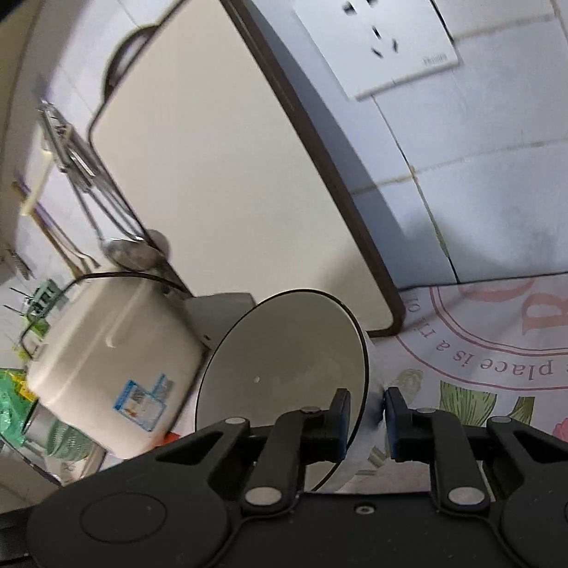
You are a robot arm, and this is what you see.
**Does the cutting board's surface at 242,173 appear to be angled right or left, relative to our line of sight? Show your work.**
Normal (right, down, forward): x=-0.48, y=0.62, z=-0.62
Result: Left

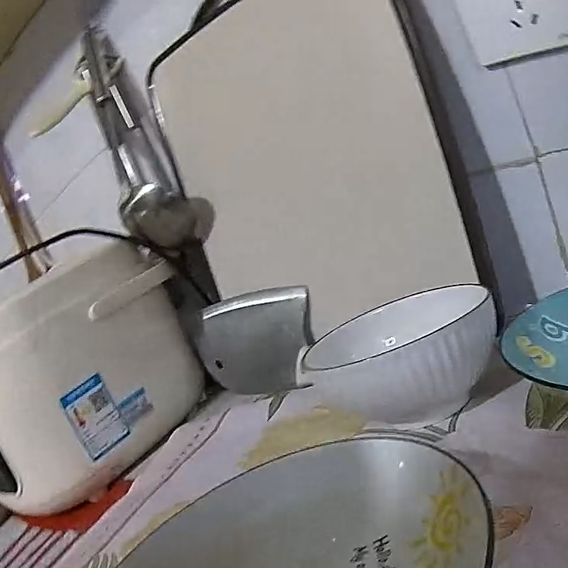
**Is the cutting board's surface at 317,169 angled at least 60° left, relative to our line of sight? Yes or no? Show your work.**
Normal (right, down, forward): x=-0.64, y=0.23, z=-0.73
Result: No

